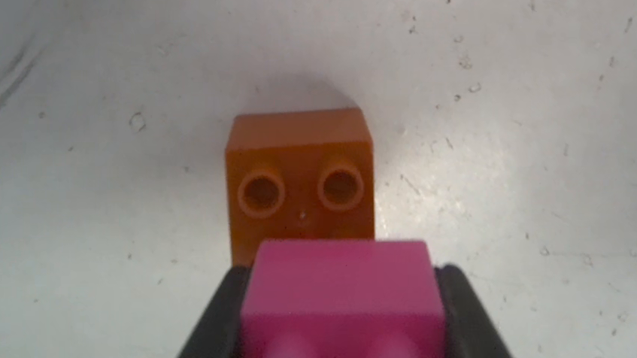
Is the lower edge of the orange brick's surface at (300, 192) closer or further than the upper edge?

Further

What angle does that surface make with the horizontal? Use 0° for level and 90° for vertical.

3 degrees

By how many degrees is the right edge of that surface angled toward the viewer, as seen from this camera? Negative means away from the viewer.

0

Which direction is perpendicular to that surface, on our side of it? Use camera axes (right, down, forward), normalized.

x=0.03, y=0.39, z=-0.92

